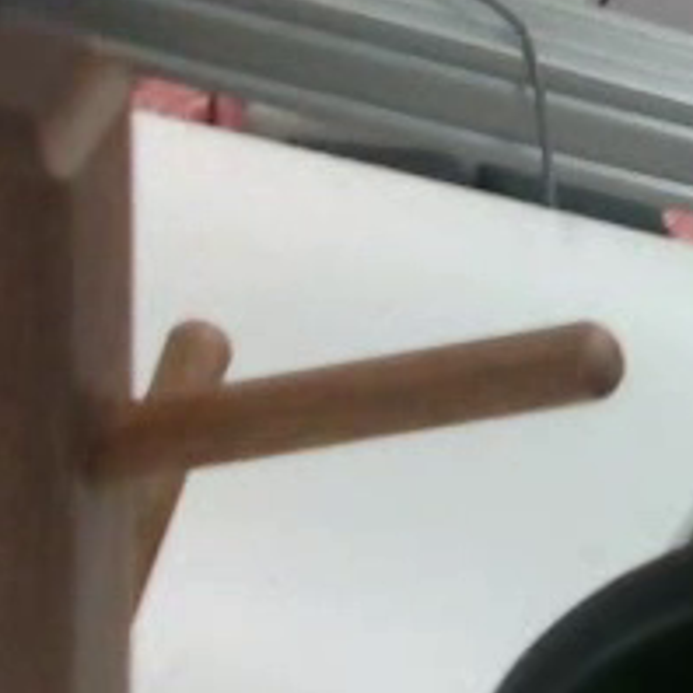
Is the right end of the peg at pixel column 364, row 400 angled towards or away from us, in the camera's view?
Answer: towards us
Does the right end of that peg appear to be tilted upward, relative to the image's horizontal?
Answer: yes
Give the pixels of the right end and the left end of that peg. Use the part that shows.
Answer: column 621, row 353 and column 88, row 451
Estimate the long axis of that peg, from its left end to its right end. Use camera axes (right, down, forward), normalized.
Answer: (0.88, -0.19, -0.43)
